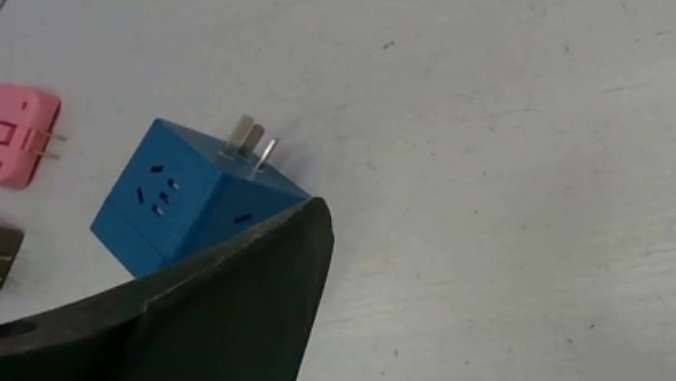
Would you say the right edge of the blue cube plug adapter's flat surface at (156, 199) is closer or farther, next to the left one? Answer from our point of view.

Closer.

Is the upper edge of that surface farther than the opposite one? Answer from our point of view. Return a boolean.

True

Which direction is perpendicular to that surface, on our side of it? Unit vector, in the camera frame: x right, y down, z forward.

x=-0.61, y=-0.21, z=-0.76

